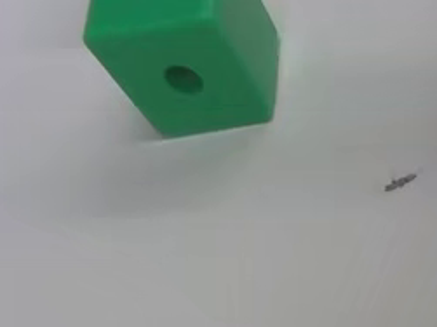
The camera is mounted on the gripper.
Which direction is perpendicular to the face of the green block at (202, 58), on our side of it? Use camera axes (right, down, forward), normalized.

(-0.10, 0.74, -0.67)

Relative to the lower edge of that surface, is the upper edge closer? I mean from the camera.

yes

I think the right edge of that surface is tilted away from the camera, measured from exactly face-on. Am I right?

no

